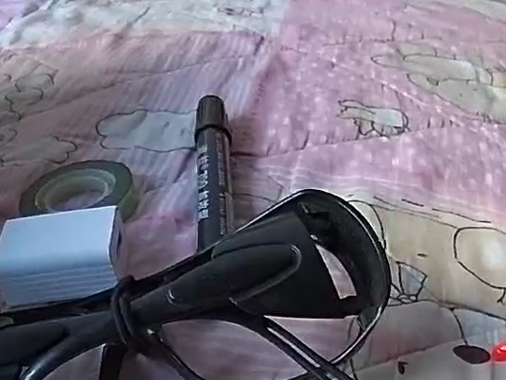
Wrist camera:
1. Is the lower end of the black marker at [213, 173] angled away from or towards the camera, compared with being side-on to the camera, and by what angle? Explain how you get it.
Ends: lower [214, 253]; upper [209, 94]
Axis, upper to lower (right, down, forward): (0.04, 0.58, -0.81)
Result: 57 degrees towards the camera
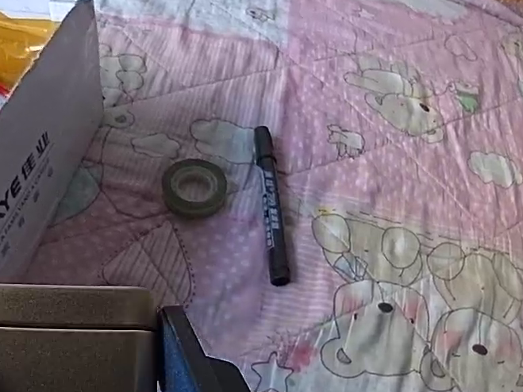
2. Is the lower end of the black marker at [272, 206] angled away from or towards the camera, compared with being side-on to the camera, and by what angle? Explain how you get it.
Ends: lower [279, 286]; upper [261, 125]
Axis, upper to lower (right, down, forward): (0.08, 0.81, -0.58)
Result: 35 degrees towards the camera
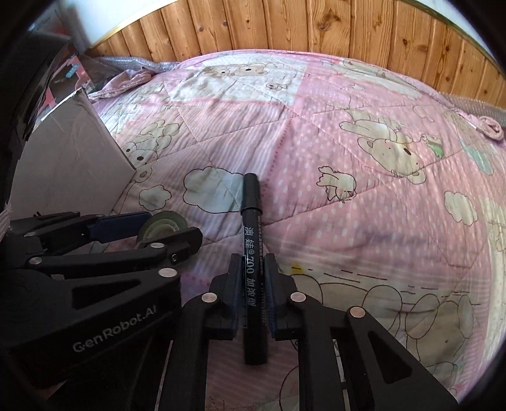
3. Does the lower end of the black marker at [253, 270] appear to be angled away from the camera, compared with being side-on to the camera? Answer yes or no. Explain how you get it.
Ends: lower [256, 365]; upper [250, 173]
Axis, upper to lower (right, down, forward): (0.03, 0.82, -0.57)
Result: no
